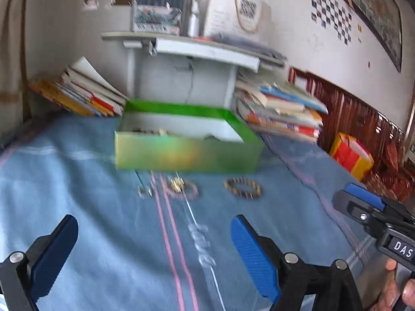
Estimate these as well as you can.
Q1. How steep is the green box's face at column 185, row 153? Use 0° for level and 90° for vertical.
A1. 89°

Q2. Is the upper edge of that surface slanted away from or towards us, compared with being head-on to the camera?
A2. Towards

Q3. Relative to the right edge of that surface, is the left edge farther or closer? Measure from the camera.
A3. Closer

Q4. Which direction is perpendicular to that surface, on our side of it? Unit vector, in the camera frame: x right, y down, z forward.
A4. (0.25, 0.54, -0.80)

